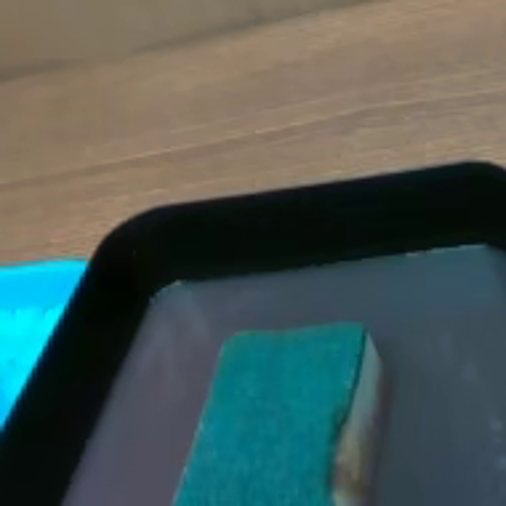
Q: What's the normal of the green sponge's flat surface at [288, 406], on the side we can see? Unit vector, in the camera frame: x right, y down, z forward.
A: x=-0.32, y=-0.74, z=-0.60
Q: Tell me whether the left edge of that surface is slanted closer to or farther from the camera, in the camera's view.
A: farther from the camera
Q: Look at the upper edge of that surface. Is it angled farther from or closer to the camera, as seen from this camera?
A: farther from the camera
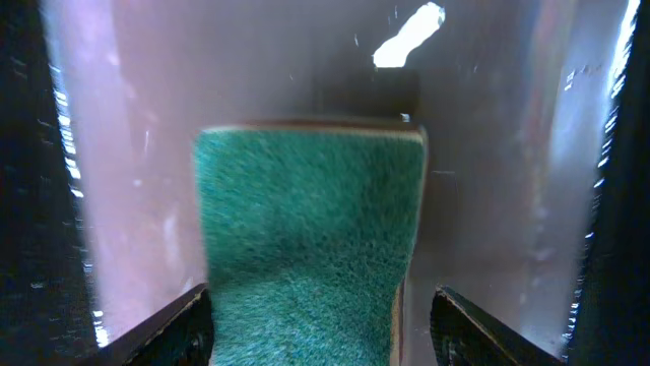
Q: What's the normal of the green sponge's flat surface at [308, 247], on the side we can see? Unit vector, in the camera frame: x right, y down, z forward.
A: x=-0.07, y=0.20, z=-0.98
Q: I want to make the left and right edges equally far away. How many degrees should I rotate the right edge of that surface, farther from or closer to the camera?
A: turn it farther from the camera by 7 degrees
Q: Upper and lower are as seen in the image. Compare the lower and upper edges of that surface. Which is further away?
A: the lower edge
